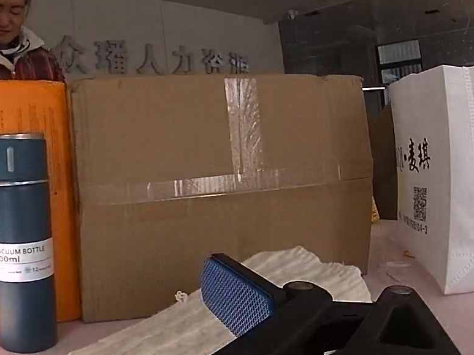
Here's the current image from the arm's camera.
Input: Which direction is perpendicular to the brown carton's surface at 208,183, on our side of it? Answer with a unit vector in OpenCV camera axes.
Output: (0.42, 0.03, -0.91)
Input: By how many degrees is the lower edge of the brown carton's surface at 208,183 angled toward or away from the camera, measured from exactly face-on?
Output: 3° away
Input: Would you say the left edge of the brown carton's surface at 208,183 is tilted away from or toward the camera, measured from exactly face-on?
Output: toward
